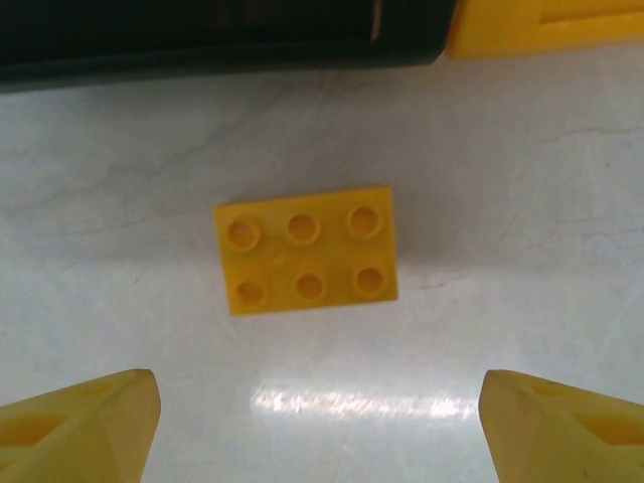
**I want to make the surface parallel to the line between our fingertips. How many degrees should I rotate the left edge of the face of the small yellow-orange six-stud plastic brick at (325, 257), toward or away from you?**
Turn it 4 deg toward me

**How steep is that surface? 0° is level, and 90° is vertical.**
2 deg

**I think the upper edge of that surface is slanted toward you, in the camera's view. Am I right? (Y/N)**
Y

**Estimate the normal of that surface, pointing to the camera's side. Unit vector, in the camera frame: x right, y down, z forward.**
(-0.05, 0.18, -0.98)

